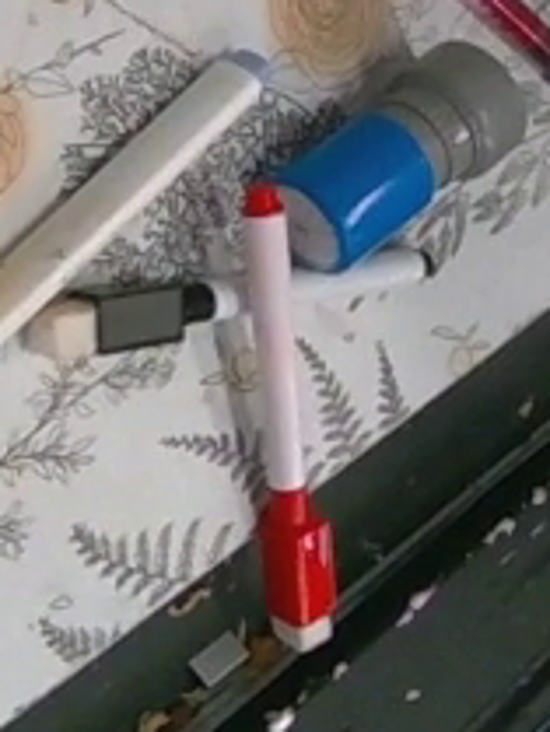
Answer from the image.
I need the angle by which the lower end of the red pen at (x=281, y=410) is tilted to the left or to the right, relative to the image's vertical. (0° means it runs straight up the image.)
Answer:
6° to the right.
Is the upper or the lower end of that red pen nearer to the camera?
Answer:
The upper end.
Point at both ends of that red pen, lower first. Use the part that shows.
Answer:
(x=304, y=649) and (x=259, y=186)
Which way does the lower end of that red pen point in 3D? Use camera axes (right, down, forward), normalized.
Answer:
(0.09, 0.91, 0.40)
